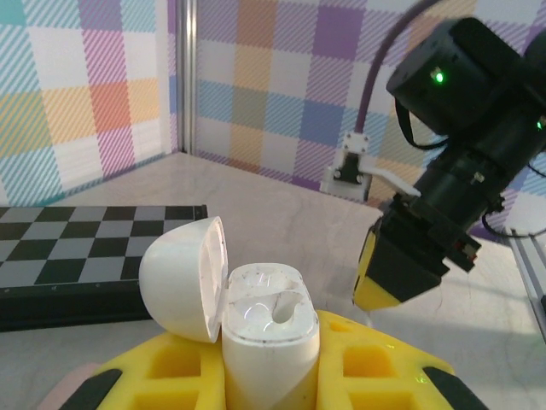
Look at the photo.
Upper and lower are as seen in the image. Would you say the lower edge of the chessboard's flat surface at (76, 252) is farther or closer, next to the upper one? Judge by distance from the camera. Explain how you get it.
Normal (right, down, forward): x=0.12, y=-0.88, z=-0.46
Result: closer
